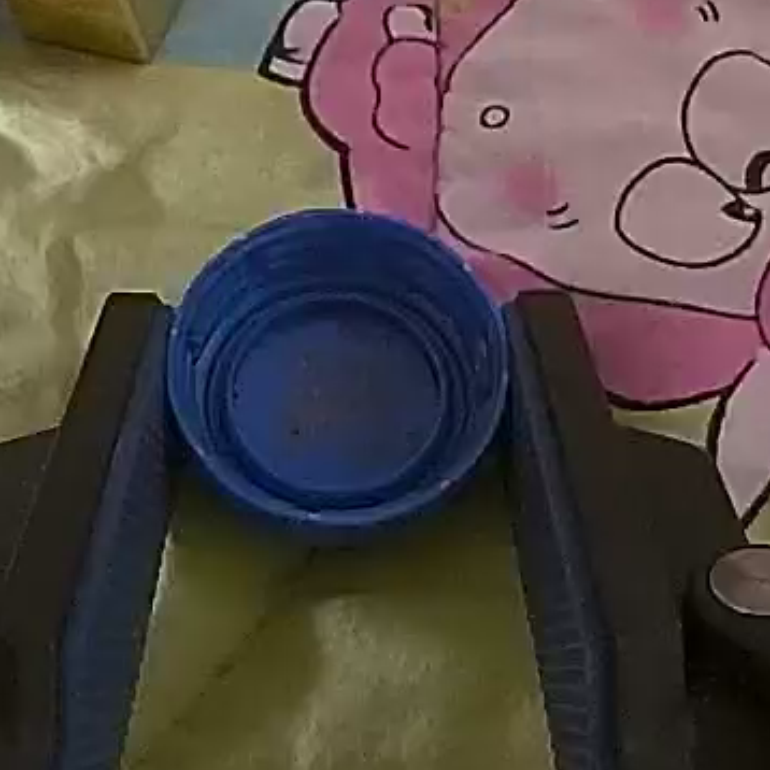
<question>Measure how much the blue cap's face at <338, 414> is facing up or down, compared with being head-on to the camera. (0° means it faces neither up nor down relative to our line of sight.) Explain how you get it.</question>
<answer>Normal (right, down, forward): [0.00, -0.27, -0.96]
Result: Up by 14°.</answer>
